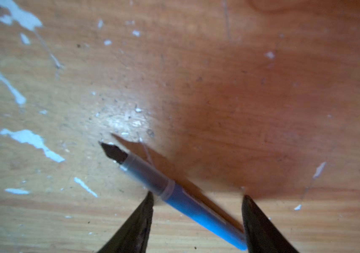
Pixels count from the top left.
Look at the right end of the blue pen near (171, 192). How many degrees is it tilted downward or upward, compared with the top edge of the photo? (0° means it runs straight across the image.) Downward by 36°.
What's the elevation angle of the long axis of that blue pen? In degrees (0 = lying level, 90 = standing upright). 1°.
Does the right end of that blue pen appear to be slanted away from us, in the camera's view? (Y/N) Y
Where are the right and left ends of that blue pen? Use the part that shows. (247, 247) and (101, 142)
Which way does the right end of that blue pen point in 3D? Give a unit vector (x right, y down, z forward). [0.73, 0.64, 0.22]
